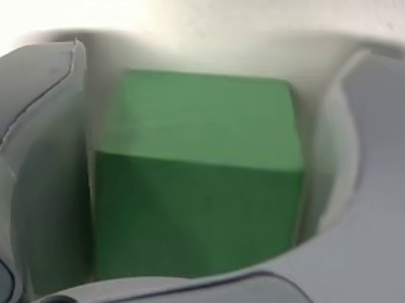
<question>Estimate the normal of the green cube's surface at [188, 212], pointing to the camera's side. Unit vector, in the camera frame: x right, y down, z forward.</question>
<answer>x=-0.02, y=0.47, z=-0.89</answer>
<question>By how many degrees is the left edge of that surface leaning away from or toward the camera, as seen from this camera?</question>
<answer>3° away</answer>
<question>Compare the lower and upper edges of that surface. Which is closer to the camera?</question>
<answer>Upper</answer>
